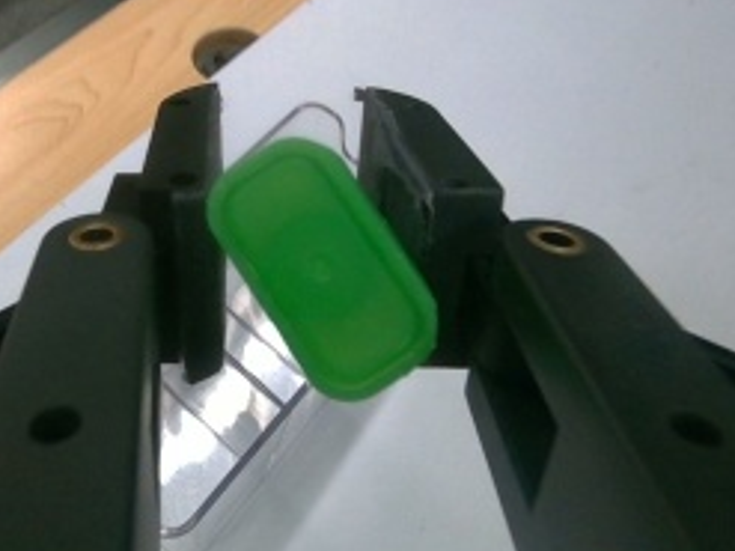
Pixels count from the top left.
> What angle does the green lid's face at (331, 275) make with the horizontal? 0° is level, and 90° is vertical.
29°
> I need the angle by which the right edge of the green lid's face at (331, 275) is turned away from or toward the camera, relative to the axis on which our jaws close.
Toward the camera by 4°
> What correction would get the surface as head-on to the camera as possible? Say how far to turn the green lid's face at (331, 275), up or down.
Turn it up by 2°
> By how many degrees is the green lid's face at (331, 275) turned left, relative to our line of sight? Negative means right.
-3
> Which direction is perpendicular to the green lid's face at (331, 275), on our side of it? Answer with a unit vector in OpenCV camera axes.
(0.11, 0.03, -0.99)
